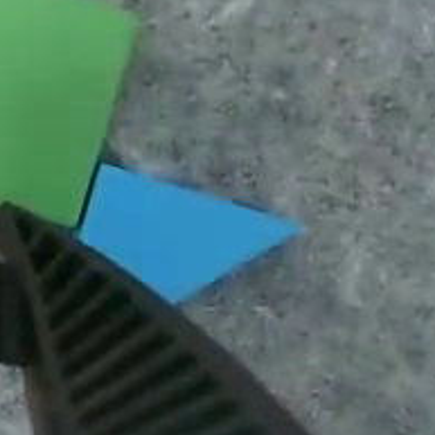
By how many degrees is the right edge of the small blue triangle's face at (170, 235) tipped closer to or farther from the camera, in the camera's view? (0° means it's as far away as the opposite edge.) farther by 12 deg
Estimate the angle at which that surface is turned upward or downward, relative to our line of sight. down by 3 deg
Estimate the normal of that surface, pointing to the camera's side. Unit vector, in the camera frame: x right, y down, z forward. [0.25, 0.03, -0.97]
